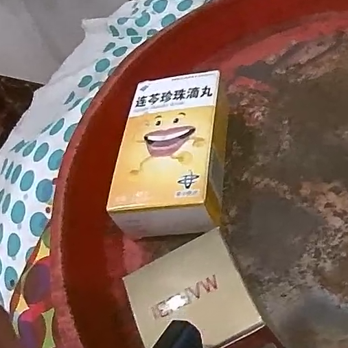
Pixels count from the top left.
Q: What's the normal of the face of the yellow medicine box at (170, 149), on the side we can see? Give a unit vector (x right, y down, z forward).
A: [-0.33, -0.55, -0.77]
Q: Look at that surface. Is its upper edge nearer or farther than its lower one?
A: farther
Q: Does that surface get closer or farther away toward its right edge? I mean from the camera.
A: closer
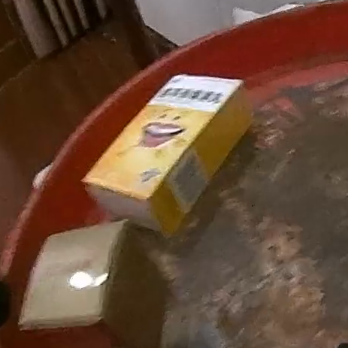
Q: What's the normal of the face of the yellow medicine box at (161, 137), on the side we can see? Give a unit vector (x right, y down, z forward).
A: [-0.39, -0.68, -0.63]
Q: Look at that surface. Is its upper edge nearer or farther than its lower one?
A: farther
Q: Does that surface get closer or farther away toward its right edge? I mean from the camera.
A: closer
